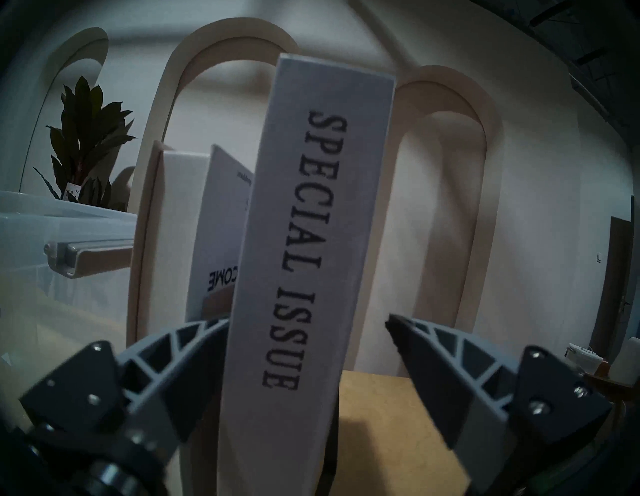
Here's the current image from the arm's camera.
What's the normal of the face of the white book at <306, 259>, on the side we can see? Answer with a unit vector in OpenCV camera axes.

x=0.04, y=0.07, z=-1.00

